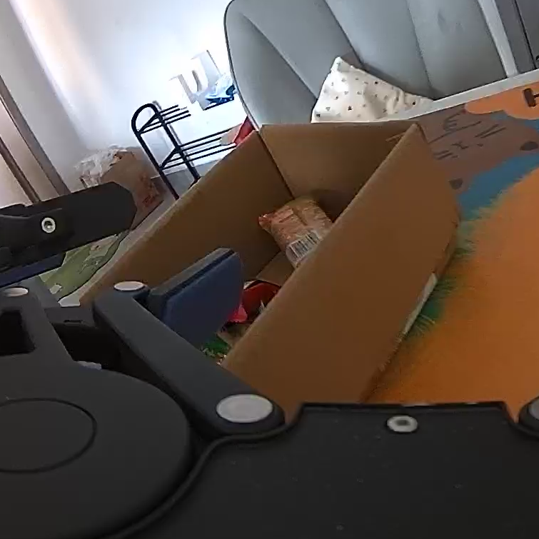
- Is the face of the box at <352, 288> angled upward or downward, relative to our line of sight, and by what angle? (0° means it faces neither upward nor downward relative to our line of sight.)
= down by 6 deg
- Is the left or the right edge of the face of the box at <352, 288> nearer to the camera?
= left
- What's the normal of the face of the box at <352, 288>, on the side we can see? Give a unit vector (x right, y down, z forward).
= (0.58, 0.06, -0.81)
